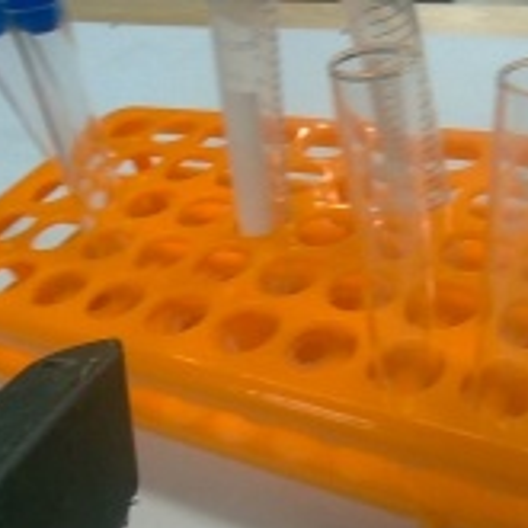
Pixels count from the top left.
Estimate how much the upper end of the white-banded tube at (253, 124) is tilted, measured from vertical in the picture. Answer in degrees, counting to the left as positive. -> 5
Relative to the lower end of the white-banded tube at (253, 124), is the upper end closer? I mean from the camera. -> yes
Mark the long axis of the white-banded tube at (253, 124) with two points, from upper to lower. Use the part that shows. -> (242, 0) and (263, 235)
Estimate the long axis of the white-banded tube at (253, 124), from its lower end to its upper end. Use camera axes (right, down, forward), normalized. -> x=-0.07, y=-0.80, z=-0.60
